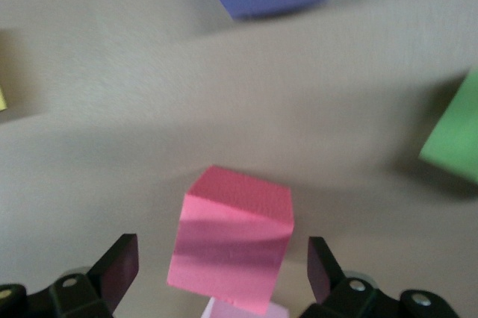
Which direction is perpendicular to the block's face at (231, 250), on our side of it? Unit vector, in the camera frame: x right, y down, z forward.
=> x=-0.15, y=0.22, z=-0.96
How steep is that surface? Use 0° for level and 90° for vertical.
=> 1 degree.
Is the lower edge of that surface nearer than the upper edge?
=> No.
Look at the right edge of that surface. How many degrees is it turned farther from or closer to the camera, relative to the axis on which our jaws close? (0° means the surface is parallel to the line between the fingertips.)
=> Closer to the camera by 8 degrees.
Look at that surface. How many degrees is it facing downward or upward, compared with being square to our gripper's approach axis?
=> Downward by 5 degrees.
